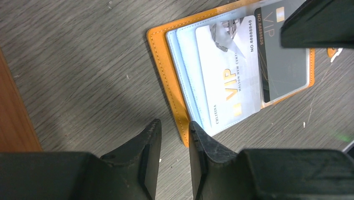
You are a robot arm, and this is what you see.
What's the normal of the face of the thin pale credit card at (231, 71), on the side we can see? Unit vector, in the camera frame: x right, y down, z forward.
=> x=0.31, y=0.28, z=-0.91
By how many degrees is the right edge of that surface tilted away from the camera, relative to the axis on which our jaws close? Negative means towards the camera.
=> 18
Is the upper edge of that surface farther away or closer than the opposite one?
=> Closer
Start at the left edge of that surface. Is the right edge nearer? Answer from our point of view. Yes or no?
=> No
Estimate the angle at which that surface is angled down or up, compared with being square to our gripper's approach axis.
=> Up by 33°
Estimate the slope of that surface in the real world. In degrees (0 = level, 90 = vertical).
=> 2°
